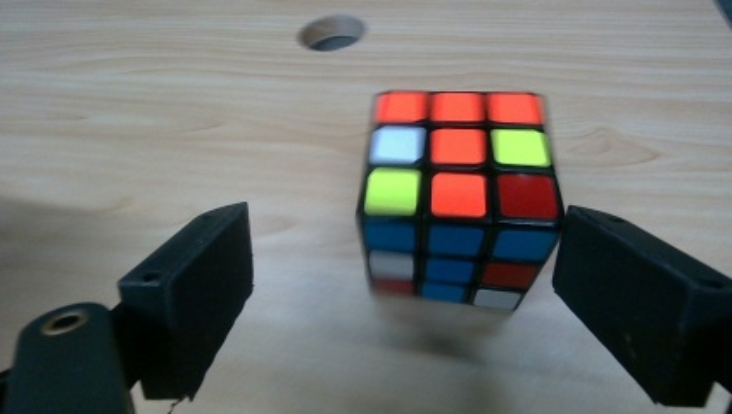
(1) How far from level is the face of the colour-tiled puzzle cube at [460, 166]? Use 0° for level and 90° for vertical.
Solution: 2 degrees
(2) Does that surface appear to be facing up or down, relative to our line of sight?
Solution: up
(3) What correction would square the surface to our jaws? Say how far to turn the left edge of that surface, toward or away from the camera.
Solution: turn it toward the camera by 6 degrees
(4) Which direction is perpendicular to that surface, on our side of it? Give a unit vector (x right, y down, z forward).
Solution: x=-0.09, y=-0.57, z=-0.82
